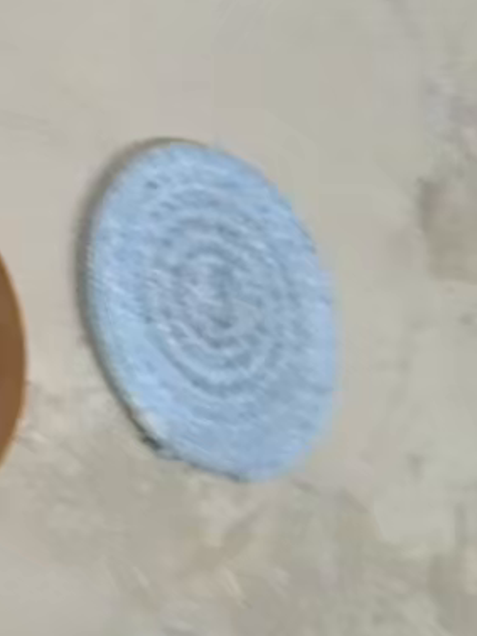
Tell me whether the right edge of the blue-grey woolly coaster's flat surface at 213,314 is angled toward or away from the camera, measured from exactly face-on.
Away.

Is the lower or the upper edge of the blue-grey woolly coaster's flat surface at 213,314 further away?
Upper.

